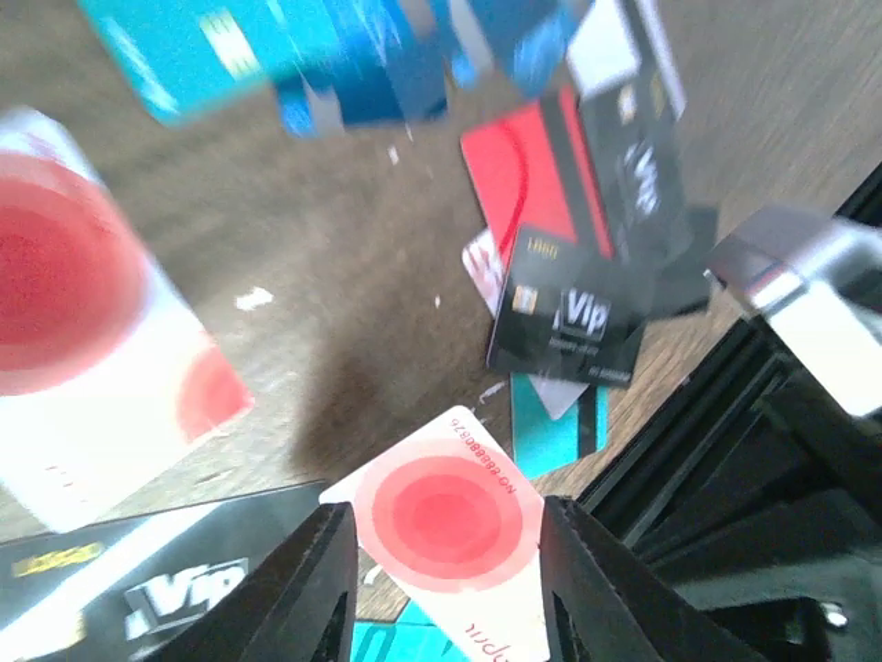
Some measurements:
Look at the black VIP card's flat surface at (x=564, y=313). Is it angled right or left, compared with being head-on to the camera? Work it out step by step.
Normal (right, down, forward): [0.56, 0.15, -0.82]
Result: right
